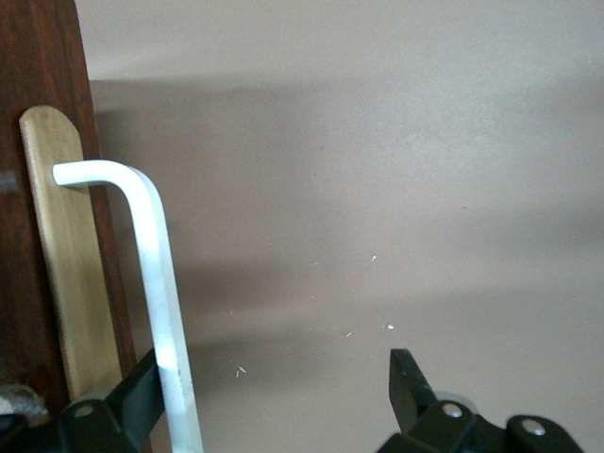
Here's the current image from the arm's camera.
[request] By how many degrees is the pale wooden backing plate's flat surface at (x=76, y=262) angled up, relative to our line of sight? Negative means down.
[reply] 8
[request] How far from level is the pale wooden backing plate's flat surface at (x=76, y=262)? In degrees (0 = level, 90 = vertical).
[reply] 73°
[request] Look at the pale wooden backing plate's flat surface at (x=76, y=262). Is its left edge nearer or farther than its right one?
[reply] nearer
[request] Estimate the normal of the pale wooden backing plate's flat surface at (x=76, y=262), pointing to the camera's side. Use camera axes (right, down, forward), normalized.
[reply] [0.93, -0.16, -0.33]
